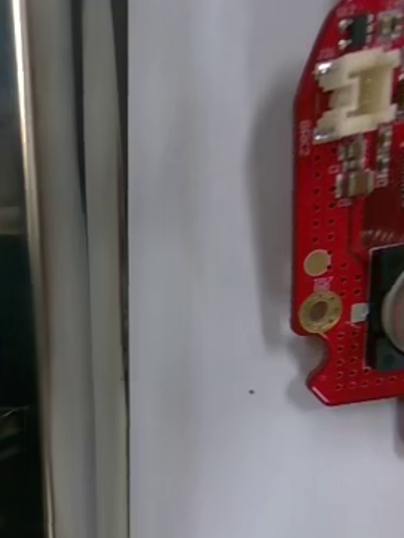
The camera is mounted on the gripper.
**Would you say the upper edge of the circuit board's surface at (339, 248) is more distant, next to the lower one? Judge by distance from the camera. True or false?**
False.

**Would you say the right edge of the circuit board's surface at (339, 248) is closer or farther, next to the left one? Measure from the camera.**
Farther.

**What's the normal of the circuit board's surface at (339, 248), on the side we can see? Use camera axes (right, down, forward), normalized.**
[0.15, 0.18, -0.97]

